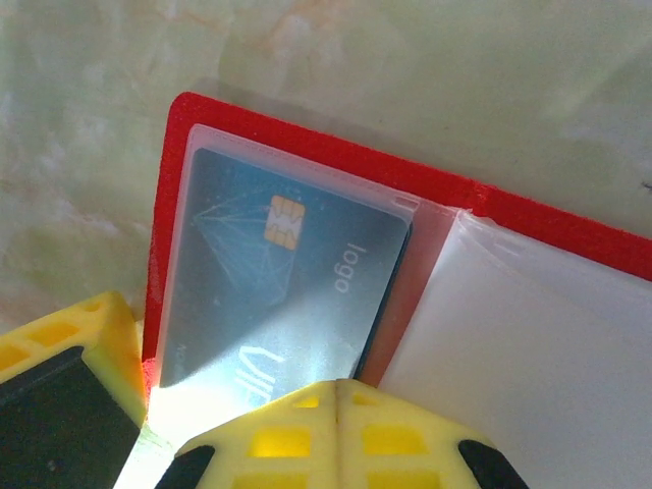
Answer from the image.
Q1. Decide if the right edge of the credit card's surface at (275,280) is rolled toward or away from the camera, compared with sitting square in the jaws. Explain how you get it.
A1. Normal (right, down, forward): [-0.41, 0.21, -0.89]
Line between the fingertips: [1.00, -0.03, -0.02]
Result: toward the camera

